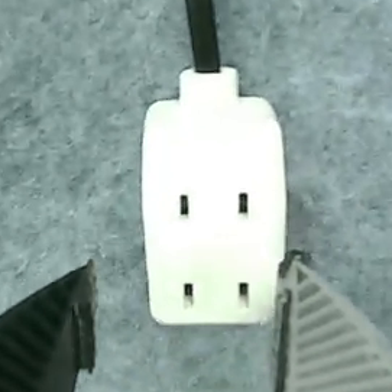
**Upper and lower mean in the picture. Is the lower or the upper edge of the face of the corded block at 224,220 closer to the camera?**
Upper.

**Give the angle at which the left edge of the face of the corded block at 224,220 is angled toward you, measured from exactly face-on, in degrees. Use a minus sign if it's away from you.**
5

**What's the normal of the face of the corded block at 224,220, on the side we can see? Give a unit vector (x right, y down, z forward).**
(0.05, 0.21, -0.98)

